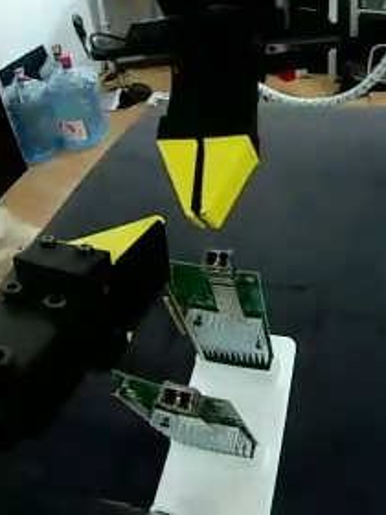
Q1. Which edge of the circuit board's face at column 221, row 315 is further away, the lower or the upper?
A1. the lower edge

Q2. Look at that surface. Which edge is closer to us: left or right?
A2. the right edge

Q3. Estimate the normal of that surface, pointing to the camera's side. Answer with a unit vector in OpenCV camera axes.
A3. (-0.30, 0.76, -0.58)

